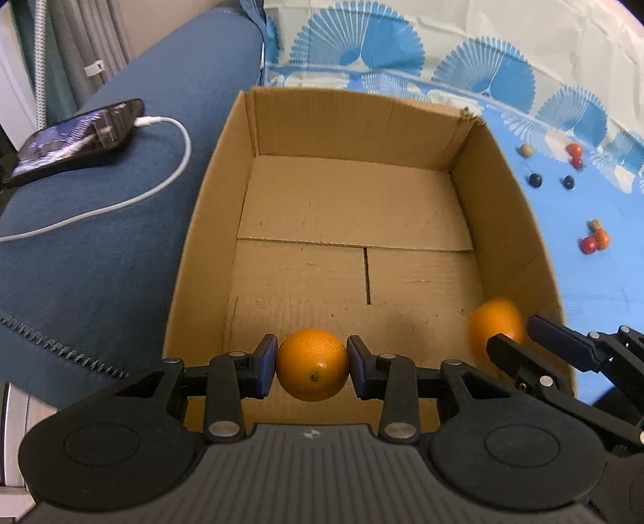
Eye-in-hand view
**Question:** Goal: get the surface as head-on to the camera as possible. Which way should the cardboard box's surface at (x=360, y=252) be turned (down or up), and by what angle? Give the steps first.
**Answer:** Normal (right, down, forward): [0.07, -0.46, -0.89]
Result: turn it down by 29°

